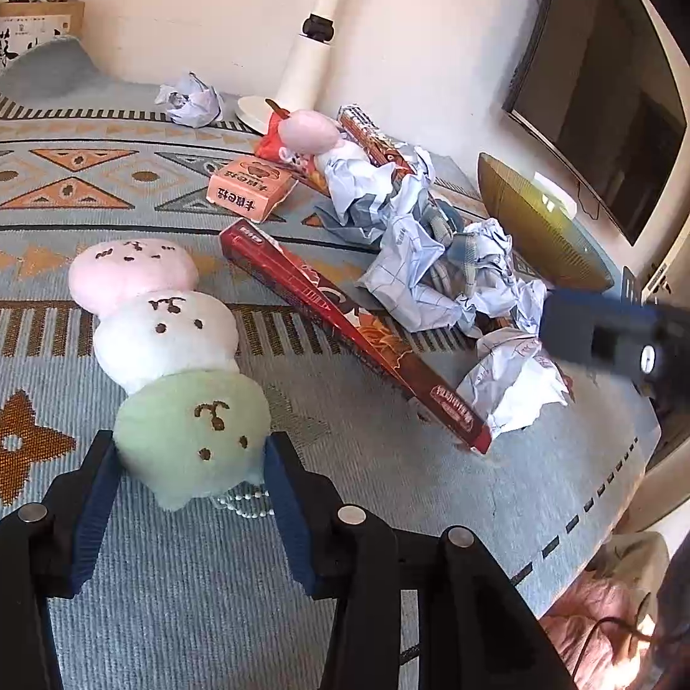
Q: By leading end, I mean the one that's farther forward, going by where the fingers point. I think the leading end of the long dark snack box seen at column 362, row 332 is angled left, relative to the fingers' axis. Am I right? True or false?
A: True
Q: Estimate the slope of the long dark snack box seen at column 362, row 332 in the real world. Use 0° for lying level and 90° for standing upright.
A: 6°
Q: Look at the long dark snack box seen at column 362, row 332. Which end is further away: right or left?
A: Left
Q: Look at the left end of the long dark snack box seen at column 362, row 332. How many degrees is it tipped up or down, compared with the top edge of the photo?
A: 39° up
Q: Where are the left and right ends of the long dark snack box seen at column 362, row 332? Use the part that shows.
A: column 223, row 229 and column 489, row 447
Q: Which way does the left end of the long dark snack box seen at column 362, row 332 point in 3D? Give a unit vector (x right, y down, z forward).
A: x=-0.77, y=-0.62, z=0.18
